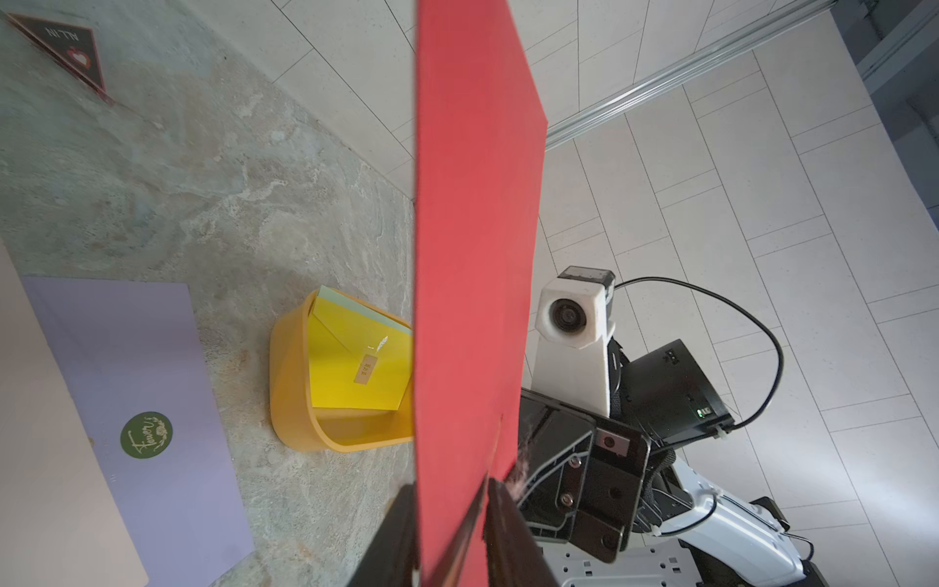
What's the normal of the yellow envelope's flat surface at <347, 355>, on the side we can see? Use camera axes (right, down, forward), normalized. (0.76, 0.32, -0.56)
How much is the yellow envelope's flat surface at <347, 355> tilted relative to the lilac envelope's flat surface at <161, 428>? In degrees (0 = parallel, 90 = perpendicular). 42 degrees
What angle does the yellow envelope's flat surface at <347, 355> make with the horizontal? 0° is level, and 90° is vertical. 42 degrees
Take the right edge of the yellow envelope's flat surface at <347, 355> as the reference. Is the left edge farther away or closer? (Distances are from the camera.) closer
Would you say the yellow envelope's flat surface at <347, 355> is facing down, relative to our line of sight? yes
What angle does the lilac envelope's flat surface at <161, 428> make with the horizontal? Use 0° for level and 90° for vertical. 0 degrees
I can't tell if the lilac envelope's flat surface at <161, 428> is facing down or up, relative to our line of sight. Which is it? up
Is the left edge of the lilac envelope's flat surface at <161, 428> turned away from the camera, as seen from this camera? no
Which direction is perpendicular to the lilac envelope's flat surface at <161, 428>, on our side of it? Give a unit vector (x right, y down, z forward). (0.91, -0.31, -0.28)
